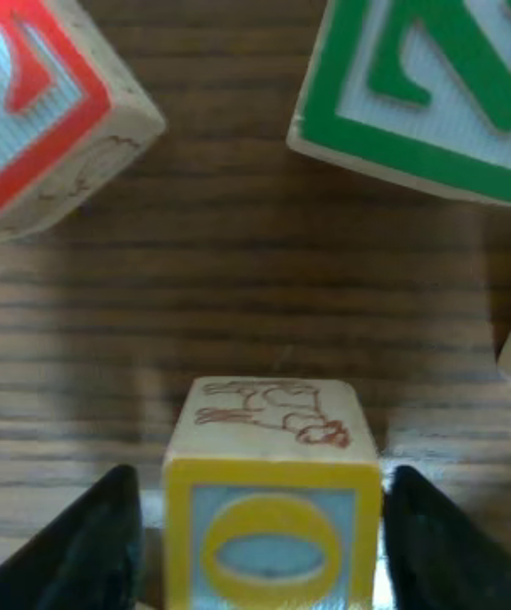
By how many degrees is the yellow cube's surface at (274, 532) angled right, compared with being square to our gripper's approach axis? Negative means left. -1
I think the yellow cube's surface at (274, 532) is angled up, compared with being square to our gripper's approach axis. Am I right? yes
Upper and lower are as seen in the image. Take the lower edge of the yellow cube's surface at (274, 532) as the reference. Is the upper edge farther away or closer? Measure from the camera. closer
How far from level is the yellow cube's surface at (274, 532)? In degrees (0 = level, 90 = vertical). 4°
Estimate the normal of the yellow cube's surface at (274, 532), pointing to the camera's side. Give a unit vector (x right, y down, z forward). x=-0.02, y=0.16, z=-0.99
